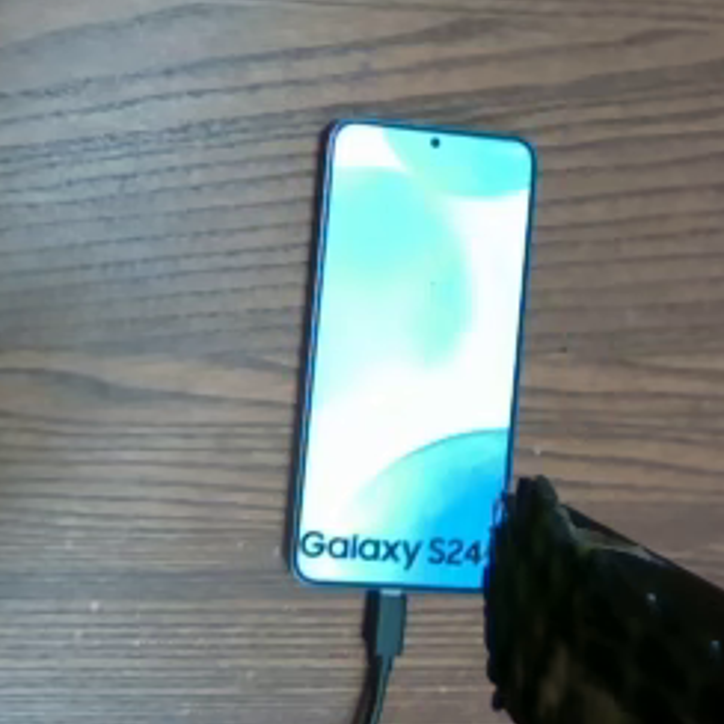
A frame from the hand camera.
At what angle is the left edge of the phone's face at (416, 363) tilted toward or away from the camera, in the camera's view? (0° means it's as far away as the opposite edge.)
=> 26° toward
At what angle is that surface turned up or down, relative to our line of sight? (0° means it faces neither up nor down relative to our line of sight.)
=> 9° down
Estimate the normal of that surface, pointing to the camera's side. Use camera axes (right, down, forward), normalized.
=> [0.39, 0.14, -0.91]
